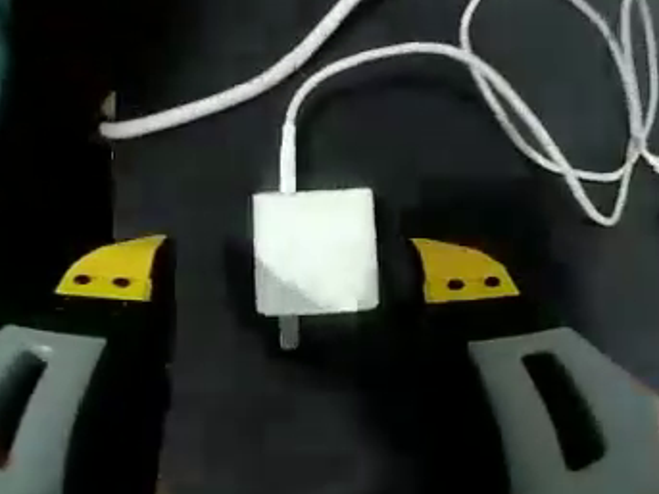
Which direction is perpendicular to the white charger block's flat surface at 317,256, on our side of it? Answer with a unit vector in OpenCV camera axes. (0.10, 0.07, -0.99)
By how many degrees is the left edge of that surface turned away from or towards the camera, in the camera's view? 4° towards the camera
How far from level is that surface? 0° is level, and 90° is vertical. 2°
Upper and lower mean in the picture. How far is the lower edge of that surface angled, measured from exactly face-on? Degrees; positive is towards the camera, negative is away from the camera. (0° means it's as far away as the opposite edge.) -6
